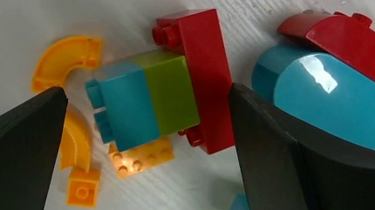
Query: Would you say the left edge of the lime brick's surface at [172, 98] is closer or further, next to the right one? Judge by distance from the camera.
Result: closer
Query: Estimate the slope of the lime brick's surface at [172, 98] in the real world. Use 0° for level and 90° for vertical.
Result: 2°
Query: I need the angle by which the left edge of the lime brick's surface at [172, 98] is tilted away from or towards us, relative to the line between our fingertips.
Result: towards by 6°
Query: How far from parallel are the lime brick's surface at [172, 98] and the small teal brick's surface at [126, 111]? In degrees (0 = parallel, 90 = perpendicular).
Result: 2°
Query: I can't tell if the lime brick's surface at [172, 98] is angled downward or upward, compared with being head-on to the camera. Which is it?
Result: down
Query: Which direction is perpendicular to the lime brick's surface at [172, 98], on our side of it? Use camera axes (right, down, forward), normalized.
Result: (0.18, 0.30, -0.93)
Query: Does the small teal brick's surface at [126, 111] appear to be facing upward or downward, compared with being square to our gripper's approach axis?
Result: up
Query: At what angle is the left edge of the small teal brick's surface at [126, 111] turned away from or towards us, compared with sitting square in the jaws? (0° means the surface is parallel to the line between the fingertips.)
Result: towards by 5°
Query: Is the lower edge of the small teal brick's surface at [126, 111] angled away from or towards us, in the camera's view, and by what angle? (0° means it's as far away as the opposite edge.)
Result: away by 18°
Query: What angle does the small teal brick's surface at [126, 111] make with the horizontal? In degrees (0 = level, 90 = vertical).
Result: 1°
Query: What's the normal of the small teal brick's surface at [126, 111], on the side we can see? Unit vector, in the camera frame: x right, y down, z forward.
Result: (0.16, 0.30, -0.94)
